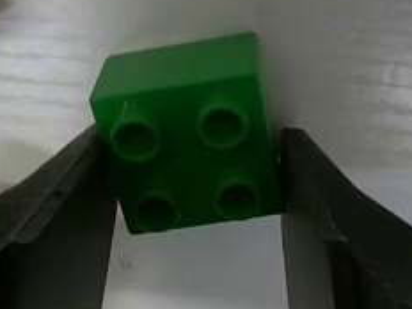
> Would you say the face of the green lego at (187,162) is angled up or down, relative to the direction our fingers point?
Up.
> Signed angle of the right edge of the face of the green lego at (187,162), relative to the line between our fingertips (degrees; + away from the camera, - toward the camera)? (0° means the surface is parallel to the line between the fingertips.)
-1
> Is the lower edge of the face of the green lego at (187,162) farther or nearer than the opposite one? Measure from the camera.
Farther.
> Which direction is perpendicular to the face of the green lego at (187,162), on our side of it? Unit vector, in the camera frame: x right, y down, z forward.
(-0.06, 0.54, -0.84)
